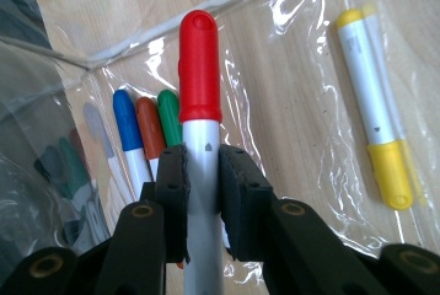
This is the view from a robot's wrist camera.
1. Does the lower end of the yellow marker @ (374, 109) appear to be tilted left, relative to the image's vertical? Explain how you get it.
Ends: lower (399, 209); upper (348, 10)
Result: Nope
